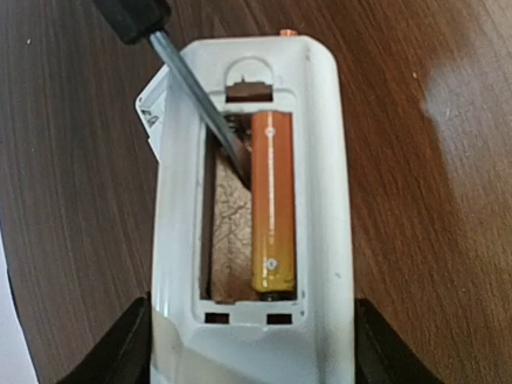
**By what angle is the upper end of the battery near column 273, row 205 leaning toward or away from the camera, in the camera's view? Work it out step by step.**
Ends: upper column 272, row 111; lower column 273, row 299
Axis, lower to upper (right, down, forward): x=0.01, y=-0.98, z=0.21
Result: away from the camera by 11°

